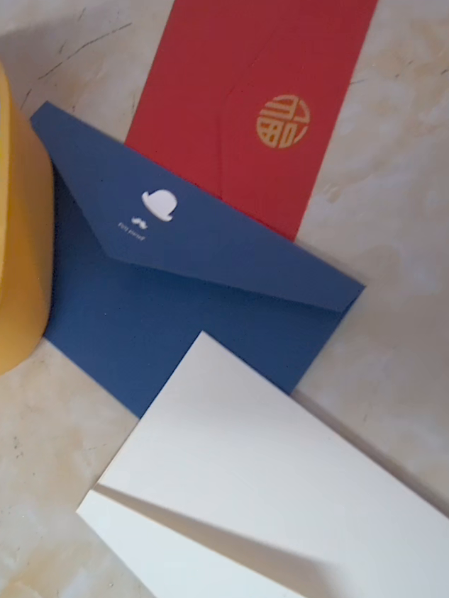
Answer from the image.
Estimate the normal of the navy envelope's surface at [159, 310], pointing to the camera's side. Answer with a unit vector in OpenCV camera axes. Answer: x=-0.20, y=-0.28, z=-0.94
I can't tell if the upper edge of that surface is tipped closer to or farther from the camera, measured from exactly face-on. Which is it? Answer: Farther
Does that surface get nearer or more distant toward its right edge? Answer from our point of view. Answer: Nearer
